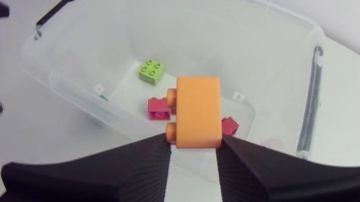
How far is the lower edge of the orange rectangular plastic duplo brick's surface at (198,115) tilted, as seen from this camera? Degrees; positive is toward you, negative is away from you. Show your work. Normal (right, down, forward): (-0.06, -0.28, -0.96)
Result: 13
